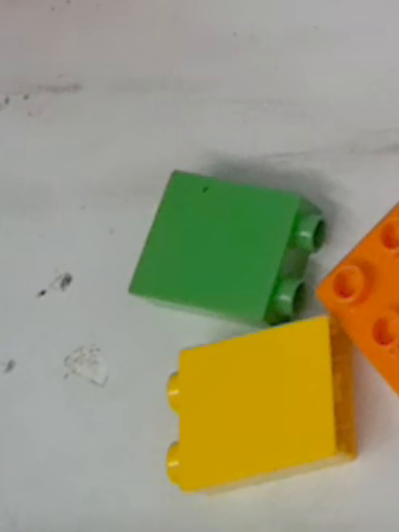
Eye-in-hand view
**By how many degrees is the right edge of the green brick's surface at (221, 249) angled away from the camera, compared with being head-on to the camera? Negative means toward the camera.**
-26

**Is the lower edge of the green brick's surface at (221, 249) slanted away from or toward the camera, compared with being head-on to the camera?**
toward

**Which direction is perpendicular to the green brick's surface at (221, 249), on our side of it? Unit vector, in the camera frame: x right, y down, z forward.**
x=-0.44, y=-0.27, z=-0.86

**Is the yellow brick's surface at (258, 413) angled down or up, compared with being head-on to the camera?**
up

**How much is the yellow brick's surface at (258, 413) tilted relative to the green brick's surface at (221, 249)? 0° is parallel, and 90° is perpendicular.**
1°

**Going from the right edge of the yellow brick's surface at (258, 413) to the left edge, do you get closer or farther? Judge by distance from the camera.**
farther

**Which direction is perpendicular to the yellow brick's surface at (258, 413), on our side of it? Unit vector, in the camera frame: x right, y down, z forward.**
x=-0.42, y=-0.26, z=-0.87

